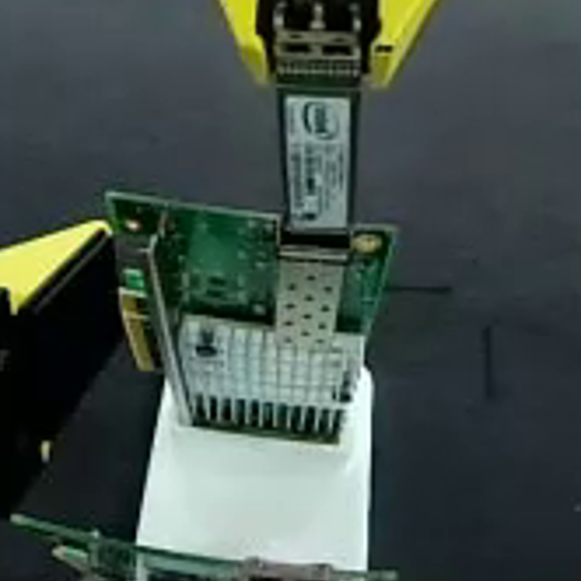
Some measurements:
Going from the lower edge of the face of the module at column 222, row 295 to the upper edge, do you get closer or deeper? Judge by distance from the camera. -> Closer
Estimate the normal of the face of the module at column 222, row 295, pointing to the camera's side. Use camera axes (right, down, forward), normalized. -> [-0.12, 0.82, -0.56]
